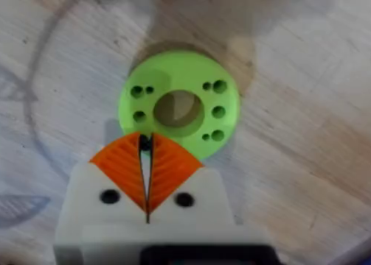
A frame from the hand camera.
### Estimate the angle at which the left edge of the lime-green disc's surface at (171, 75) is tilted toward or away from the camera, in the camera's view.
toward the camera by 5°

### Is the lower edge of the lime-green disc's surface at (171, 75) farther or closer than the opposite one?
farther

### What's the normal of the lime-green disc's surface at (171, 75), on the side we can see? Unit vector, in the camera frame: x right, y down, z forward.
x=0.13, y=0.39, z=-0.91

